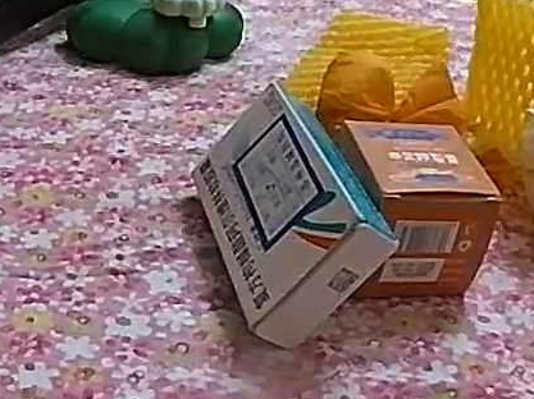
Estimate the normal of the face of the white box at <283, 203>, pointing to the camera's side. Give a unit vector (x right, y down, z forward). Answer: x=-0.68, y=-0.43, z=-0.59
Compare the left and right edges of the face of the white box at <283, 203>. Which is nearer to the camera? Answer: the right edge
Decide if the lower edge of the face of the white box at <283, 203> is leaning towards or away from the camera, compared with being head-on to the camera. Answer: towards the camera
